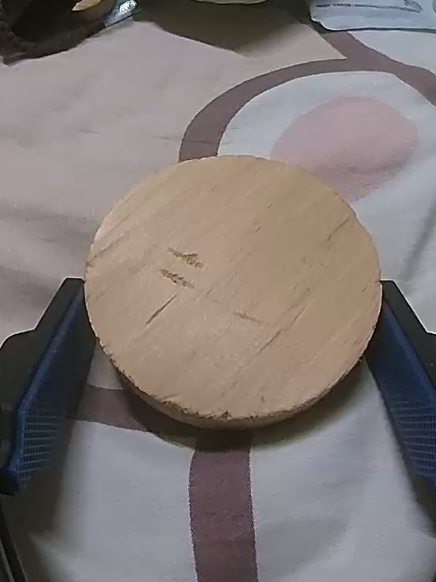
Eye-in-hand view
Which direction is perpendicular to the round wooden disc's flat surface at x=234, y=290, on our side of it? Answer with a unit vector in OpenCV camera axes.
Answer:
[-0.02, -0.42, -0.91]
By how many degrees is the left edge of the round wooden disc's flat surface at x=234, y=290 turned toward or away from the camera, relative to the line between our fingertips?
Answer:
0°.
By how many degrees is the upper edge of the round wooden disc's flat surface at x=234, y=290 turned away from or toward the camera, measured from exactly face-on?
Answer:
Away by 25°.
